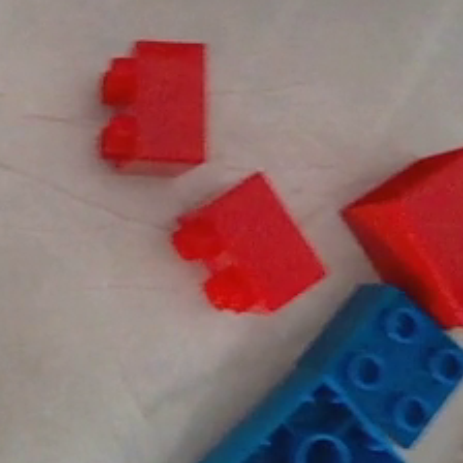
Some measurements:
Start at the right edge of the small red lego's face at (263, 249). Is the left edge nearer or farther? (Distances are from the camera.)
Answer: nearer
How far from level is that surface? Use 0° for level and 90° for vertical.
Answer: 1 degree
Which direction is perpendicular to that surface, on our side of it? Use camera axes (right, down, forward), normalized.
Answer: [0.27, -0.07, -0.96]
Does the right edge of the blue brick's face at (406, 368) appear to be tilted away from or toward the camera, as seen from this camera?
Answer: away
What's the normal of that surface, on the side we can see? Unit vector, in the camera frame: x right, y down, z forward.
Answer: [0.28, -0.12, -0.95]
